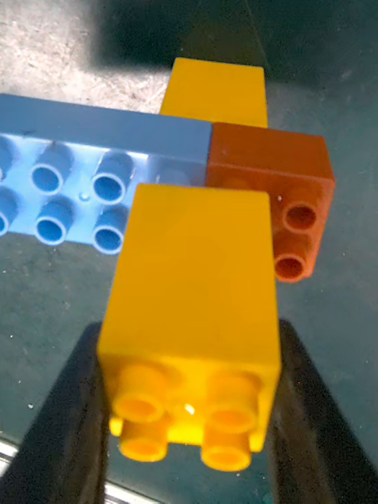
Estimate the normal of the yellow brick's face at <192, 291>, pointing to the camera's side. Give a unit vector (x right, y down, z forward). x=0.04, y=-0.57, z=-0.82
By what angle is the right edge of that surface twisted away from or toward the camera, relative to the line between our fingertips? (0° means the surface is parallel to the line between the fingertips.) 1° away
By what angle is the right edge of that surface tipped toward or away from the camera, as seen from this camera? 3° away
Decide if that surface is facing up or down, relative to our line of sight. Up
